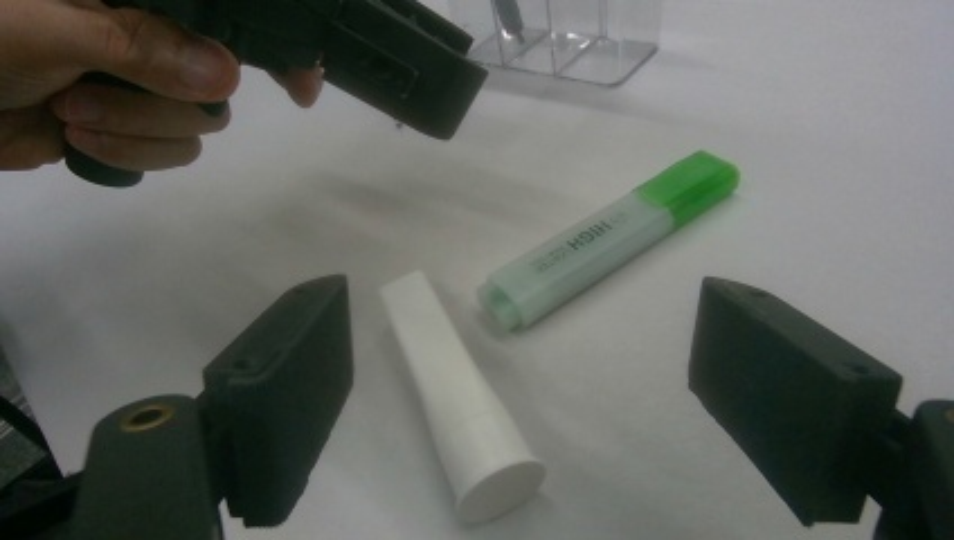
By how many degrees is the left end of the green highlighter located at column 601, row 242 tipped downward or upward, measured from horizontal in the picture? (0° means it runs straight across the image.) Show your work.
Ends: left column 486, row 315; right column 730, row 160
Result: 33° down
